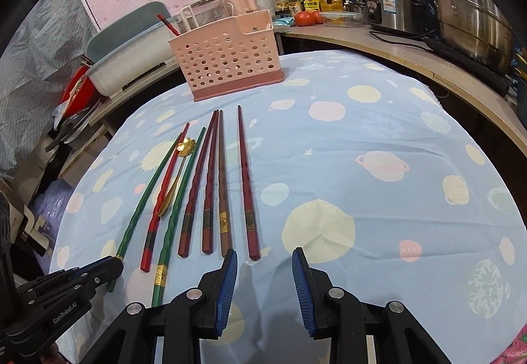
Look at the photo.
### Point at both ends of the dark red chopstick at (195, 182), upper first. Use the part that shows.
(215, 109) and (182, 257)

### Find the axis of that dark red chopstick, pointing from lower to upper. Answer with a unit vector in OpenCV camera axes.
[-0.05, -0.72, 0.69]

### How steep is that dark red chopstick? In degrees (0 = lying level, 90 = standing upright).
1 degree

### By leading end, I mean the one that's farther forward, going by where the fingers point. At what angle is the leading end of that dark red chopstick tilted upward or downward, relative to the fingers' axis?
upward by 38 degrees

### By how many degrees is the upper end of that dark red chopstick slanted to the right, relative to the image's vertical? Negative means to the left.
13

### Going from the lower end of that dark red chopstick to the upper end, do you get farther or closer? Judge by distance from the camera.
farther

